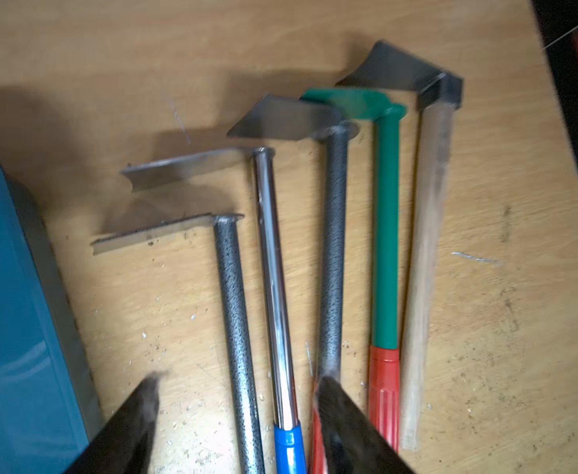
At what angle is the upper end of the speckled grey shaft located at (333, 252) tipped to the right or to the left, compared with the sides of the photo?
2° right
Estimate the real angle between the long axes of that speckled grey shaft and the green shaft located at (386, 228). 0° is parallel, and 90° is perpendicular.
1°
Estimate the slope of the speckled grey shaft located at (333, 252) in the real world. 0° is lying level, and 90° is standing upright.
3°
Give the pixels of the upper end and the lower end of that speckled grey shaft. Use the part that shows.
(338, 127) and (327, 381)
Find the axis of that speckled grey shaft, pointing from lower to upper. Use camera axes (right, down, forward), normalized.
[0.04, -1.00, 0.03]
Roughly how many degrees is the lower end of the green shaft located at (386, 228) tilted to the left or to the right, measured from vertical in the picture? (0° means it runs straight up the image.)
1° left
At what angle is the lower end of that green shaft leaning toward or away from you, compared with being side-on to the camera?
6° toward
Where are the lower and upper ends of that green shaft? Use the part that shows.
(384, 348) and (388, 105)
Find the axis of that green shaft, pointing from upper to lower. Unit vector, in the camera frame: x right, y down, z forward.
[-0.03, 1.00, -0.05]
